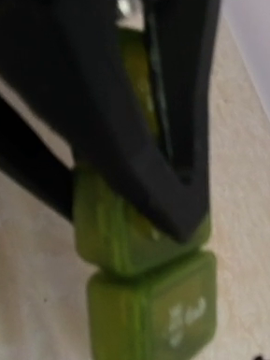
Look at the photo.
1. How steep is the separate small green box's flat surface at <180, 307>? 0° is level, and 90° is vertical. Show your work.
Normal (right, down, forward): [0.79, 0.08, -0.61]
Up: [0.69, -0.36, -0.62]
Result: 26°
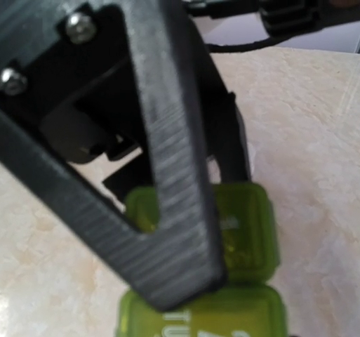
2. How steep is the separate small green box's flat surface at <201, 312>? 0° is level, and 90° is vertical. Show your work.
Normal (right, down, forward): [-0.02, -0.64, -0.77]
Up: [0.06, -0.72, -0.69]
Result: 8°
